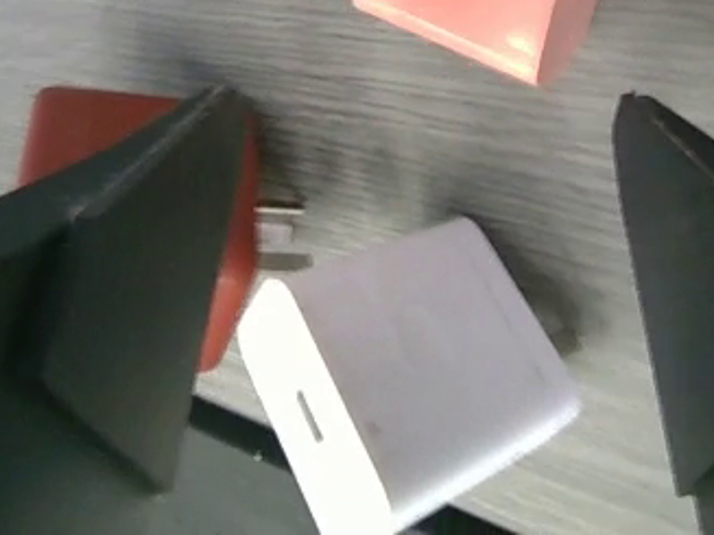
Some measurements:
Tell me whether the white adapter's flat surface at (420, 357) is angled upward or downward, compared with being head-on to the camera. Upward.
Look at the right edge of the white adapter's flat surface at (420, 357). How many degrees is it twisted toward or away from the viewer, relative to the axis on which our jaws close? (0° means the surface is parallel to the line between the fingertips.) Away from the viewer by 25 degrees.
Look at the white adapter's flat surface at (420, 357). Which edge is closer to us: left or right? The left edge.
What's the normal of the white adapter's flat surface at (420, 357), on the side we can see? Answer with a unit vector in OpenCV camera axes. [0.36, -0.46, -0.81]
